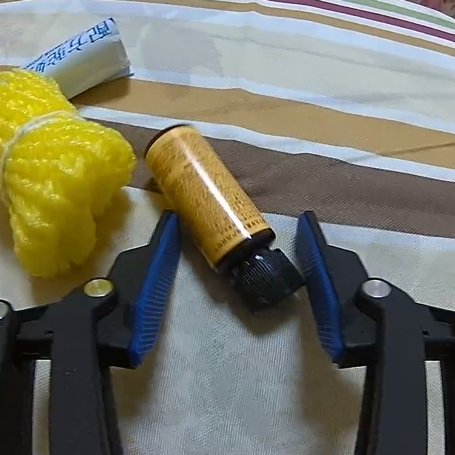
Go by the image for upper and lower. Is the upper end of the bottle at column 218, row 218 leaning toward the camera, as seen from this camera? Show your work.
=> Ends: upper column 159, row 131; lower column 281, row 302
Axis, lower to upper (right, down, forward): x=-0.56, y=-0.79, z=0.27
Result: no
